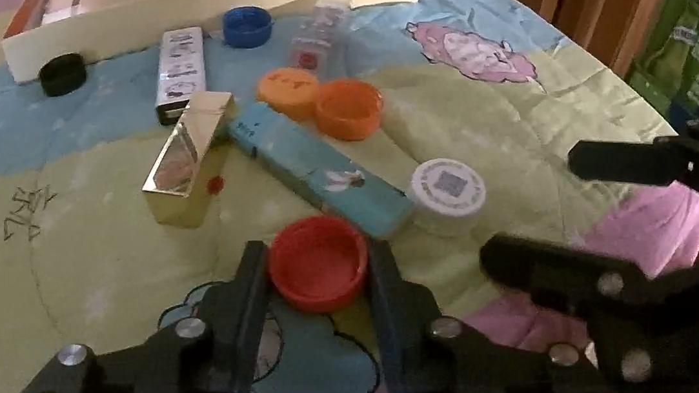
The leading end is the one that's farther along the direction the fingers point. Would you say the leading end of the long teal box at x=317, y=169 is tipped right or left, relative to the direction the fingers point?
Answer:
Left
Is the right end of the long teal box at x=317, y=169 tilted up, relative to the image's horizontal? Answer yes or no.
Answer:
No
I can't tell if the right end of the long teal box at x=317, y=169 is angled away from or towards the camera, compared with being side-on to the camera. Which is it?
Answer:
Towards
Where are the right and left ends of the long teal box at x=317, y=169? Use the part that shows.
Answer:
x=404, y=228 and x=231, y=109
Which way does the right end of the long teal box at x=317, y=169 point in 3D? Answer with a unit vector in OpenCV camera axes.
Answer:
[0.78, 0.54, -0.31]
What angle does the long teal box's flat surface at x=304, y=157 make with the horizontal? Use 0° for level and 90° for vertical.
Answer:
6 degrees
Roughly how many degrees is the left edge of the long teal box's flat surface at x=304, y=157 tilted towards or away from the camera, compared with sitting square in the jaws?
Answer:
2 degrees away
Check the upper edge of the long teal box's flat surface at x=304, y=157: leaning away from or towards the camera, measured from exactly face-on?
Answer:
Away
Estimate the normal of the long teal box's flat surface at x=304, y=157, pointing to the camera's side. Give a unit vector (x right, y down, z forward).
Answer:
[0.04, -0.55, -0.83]
